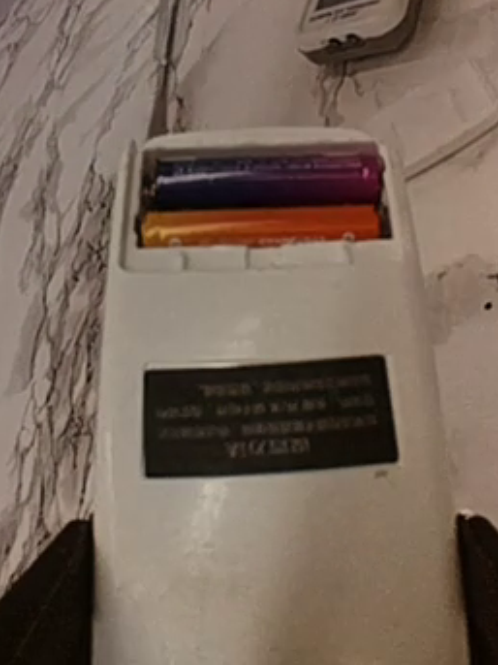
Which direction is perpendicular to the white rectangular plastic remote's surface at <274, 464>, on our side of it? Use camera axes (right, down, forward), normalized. [-0.04, -0.40, -0.91]
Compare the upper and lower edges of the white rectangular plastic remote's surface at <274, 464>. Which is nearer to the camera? the lower edge
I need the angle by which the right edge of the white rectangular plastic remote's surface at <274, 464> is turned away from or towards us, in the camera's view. 0 deg
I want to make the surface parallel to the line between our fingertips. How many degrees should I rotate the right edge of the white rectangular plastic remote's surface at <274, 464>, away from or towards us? turn it 1 deg towards us
